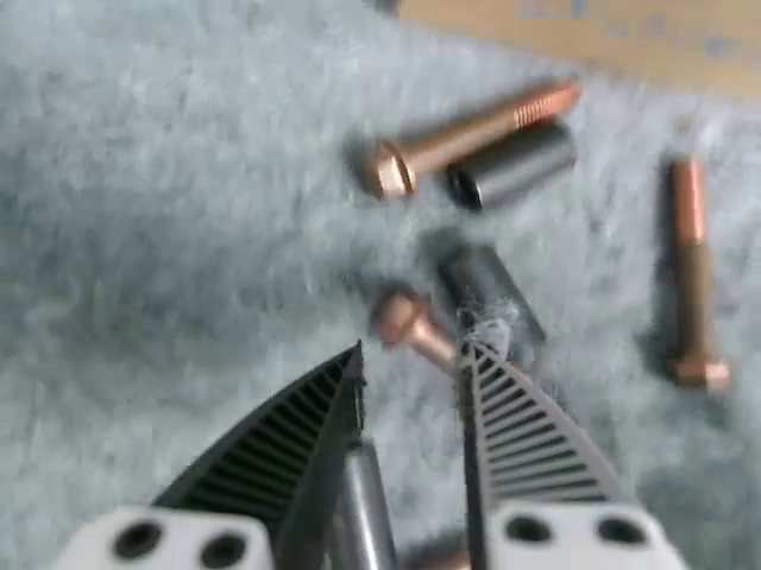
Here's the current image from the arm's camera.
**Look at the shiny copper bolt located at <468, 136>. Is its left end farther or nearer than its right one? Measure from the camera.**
Nearer

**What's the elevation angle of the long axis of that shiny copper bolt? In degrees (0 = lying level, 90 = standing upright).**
4°

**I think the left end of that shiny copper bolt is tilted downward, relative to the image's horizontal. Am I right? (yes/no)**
Yes

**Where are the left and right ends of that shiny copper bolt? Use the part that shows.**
<367, 182> and <580, 85>

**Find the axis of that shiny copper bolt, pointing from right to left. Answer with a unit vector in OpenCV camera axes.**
(-0.86, 0.44, -0.26)

